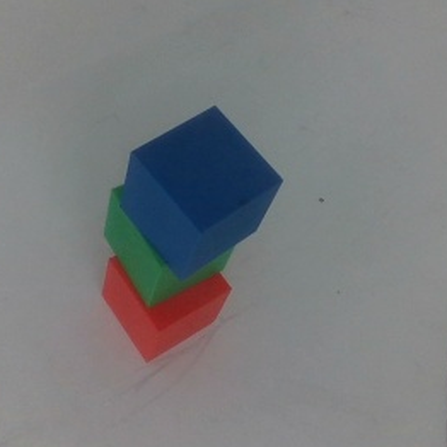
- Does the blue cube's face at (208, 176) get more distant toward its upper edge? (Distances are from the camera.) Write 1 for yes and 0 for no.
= 1
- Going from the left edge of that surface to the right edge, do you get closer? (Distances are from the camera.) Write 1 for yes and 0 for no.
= 0
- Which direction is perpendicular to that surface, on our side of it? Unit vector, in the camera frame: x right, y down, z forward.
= [0.18, -0.46, -0.87]
